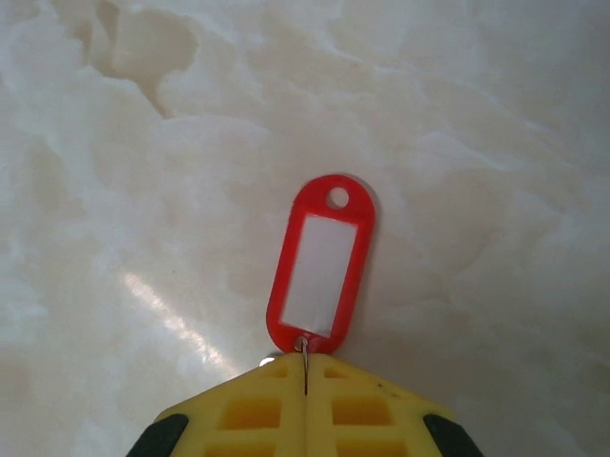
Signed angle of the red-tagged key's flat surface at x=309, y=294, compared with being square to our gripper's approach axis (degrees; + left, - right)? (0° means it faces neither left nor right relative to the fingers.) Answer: 10
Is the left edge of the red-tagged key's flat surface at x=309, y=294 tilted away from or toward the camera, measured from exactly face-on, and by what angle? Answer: 7 degrees away from the camera
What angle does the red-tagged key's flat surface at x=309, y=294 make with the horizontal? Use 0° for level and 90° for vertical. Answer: 6 degrees
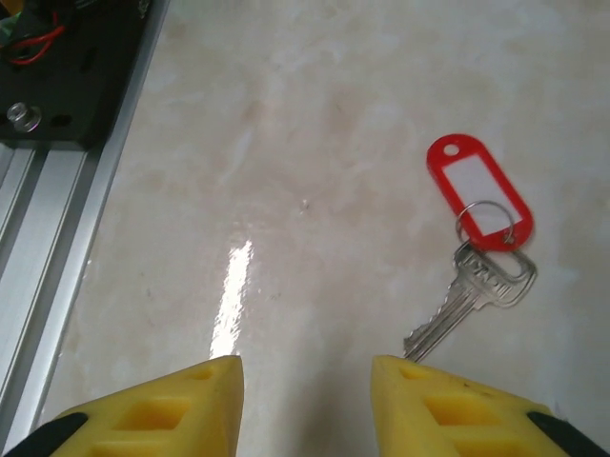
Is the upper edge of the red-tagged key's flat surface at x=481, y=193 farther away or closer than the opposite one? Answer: Farther away
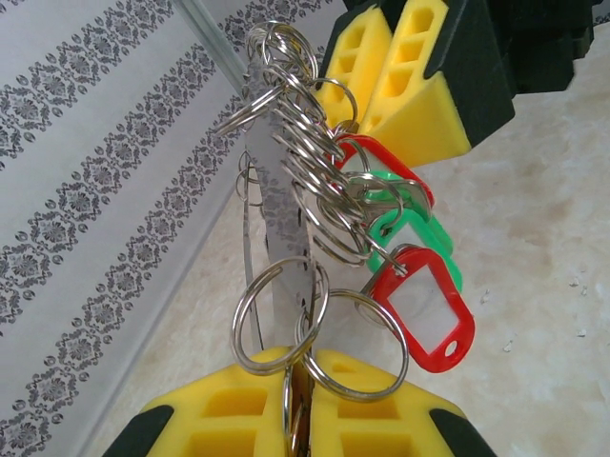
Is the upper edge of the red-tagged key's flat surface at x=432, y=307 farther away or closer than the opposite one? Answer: Closer
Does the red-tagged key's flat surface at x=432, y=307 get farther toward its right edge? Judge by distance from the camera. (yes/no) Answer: Yes
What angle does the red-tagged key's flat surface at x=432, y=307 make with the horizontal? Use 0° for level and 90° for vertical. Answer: 74 degrees
